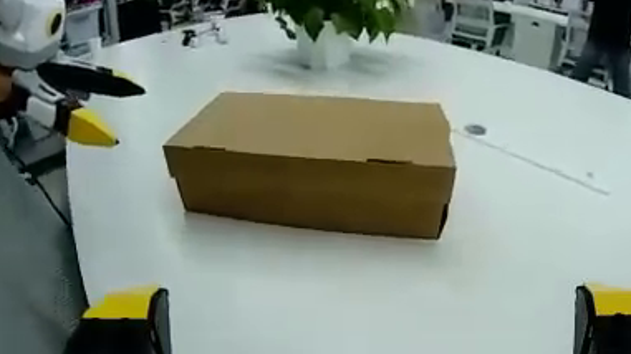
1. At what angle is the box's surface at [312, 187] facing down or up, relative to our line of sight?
38 deg down
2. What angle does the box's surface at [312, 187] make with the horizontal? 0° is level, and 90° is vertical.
89 deg
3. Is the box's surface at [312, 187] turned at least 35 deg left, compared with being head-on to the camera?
No
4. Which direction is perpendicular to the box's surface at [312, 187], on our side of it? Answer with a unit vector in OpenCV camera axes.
x=-0.21, y=0.57, z=-0.79
